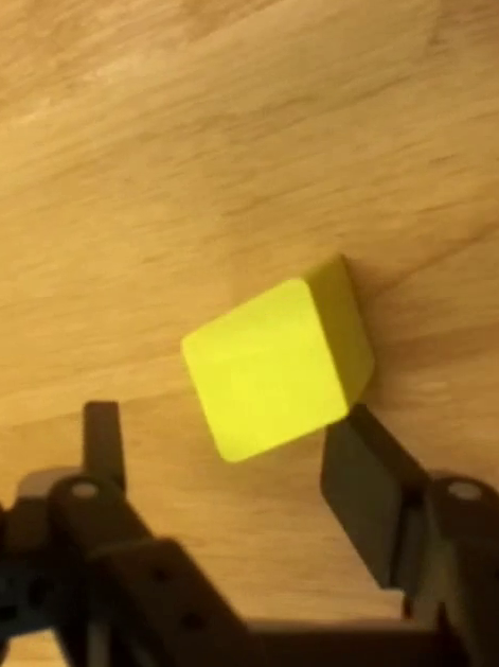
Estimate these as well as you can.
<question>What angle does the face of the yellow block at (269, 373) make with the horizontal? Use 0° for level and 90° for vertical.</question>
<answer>2°.</answer>
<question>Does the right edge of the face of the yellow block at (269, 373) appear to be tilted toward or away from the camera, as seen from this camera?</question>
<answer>Toward the camera.</answer>
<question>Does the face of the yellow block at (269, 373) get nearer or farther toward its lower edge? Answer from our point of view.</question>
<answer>Farther.</answer>
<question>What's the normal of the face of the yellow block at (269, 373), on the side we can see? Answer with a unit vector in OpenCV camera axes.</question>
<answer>[-0.31, 0.24, -0.92]</answer>
